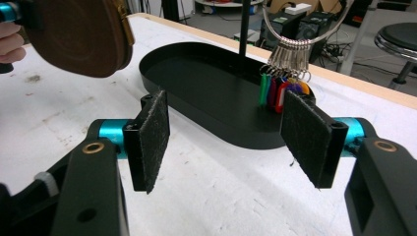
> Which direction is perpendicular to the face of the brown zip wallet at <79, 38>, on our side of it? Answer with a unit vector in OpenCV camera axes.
[-0.28, 0.56, -0.78]
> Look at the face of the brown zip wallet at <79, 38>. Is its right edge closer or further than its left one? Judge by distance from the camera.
closer
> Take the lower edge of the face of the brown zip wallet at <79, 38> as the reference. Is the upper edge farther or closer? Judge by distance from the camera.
closer
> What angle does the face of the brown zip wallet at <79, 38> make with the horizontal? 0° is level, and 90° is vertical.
84 degrees
